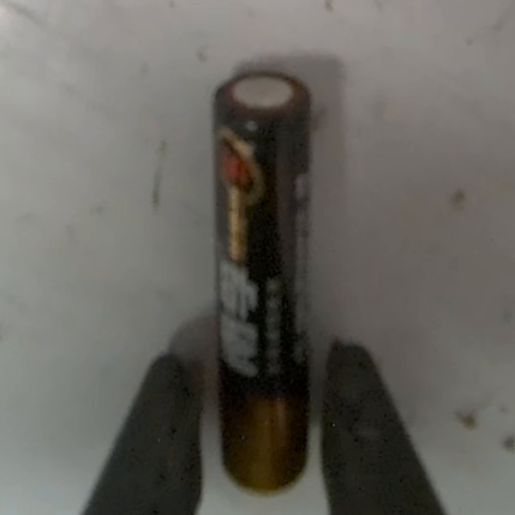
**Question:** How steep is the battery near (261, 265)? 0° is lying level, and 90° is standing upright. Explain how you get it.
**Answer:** Ends: upper (259, 72); lower (263, 491)
Axis, lower to upper (right, down, forward): x=-0.01, y=-0.78, z=-0.63
Up: x=0.07, y=0.57, z=-0.82
Result: 4°.

